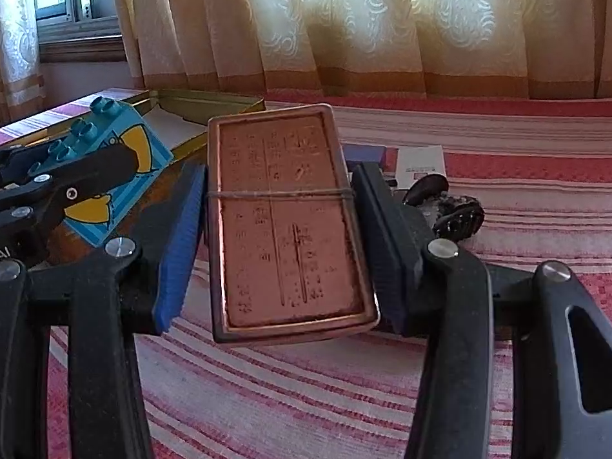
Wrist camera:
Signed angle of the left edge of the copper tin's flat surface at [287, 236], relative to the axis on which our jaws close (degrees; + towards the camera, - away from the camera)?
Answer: -5
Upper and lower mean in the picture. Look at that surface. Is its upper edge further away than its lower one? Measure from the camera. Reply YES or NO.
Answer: YES
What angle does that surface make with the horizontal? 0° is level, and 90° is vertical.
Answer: 30 deg
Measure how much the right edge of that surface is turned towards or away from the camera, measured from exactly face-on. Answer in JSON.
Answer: {"direction": "towards", "degrees": 4}
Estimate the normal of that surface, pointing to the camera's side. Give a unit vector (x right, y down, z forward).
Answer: [-0.02, -0.42, -0.91]
